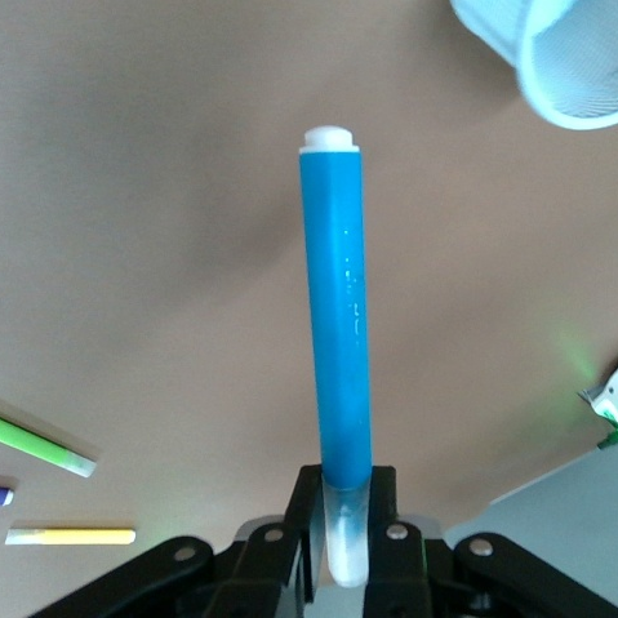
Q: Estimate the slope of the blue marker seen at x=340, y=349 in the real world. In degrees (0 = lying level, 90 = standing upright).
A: 29 deg
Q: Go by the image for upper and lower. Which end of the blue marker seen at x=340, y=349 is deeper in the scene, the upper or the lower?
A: Lower
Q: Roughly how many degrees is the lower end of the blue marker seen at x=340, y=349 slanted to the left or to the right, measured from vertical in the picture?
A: 3 deg right
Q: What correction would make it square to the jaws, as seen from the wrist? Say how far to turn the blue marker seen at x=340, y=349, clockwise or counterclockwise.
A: 0 deg
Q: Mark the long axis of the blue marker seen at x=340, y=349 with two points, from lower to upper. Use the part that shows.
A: x=351, y=586 and x=330, y=126
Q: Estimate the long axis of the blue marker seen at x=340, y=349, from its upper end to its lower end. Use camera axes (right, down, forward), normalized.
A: (0.06, 0.95, 0.30)
